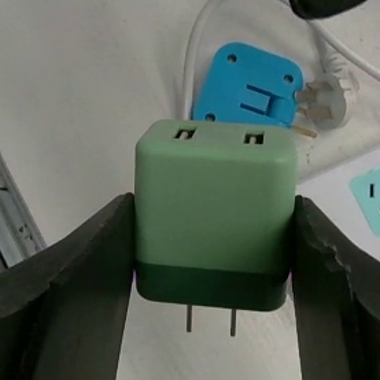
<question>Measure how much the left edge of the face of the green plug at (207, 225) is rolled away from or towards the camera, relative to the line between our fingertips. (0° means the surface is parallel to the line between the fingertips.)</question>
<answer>away from the camera by 4 degrees</answer>
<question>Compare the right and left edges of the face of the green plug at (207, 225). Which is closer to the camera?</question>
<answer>the right edge</answer>
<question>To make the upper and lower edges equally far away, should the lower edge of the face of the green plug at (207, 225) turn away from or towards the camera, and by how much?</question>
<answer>turn it towards the camera by 24 degrees</answer>
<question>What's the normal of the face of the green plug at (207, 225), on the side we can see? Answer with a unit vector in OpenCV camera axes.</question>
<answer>x=-0.16, y=0.34, z=-0.93</answer>
